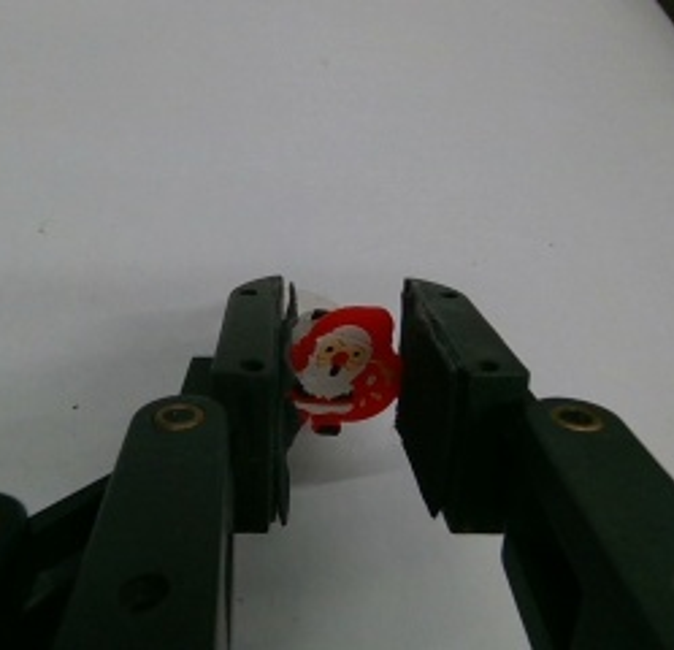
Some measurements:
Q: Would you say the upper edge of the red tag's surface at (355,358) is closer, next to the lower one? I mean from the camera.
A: yes
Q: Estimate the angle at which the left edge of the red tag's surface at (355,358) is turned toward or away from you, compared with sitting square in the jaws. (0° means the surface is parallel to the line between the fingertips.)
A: toward by 6°
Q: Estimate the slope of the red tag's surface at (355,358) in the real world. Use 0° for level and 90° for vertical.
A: 43°
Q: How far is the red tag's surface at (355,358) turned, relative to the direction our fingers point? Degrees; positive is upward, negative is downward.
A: 5
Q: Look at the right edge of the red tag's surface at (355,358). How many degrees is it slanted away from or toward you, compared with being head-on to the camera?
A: away by 12°
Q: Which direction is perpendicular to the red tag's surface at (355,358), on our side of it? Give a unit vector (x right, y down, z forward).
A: x=0.16, y=0.23, z=-0.96
